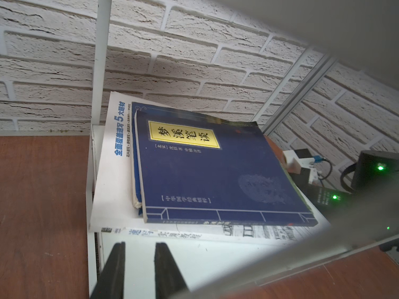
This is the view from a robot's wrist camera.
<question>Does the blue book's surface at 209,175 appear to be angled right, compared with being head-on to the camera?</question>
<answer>Yes</answer>
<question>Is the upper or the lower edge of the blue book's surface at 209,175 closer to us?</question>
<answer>Lower</answer>
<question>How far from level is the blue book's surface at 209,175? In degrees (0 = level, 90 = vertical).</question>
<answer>4°</answer>
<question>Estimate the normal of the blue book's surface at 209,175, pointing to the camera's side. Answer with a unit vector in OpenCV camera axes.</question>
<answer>(0.45, -0.63, -0.63)</answer>
